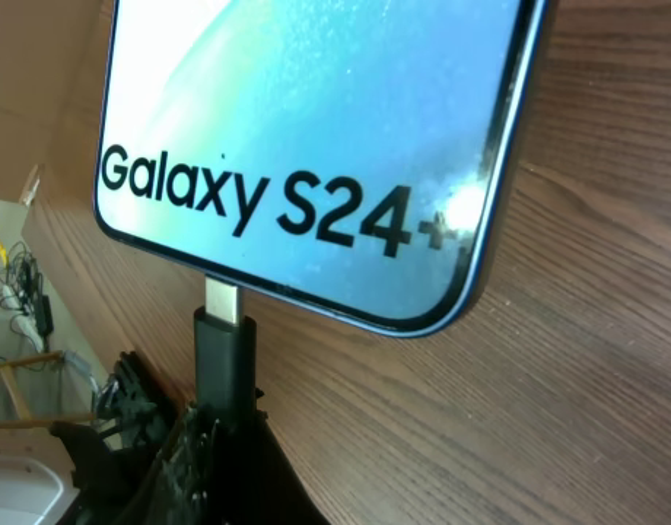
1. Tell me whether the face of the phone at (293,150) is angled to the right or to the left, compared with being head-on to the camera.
left
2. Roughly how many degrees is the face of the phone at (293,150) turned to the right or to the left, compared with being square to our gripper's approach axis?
35° left
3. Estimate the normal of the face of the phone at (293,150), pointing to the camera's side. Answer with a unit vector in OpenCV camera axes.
[-0.36, 0.01, -0.93]
